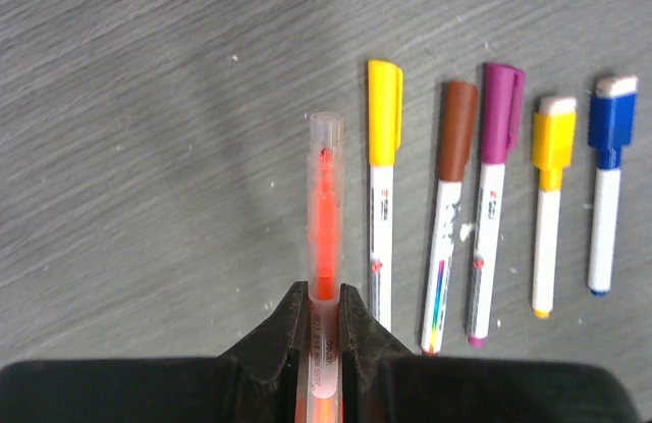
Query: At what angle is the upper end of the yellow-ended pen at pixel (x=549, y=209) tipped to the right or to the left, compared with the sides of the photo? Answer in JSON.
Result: {"direction": "right", "degrees": 5}
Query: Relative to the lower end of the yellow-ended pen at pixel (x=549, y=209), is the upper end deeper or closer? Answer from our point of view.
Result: closer
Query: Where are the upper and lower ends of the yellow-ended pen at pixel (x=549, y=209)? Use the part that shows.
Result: (x=557, y=96) and (x=539, y=317)
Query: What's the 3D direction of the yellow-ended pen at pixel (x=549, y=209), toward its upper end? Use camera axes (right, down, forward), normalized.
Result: [-0.18, -0.91, -0.38]
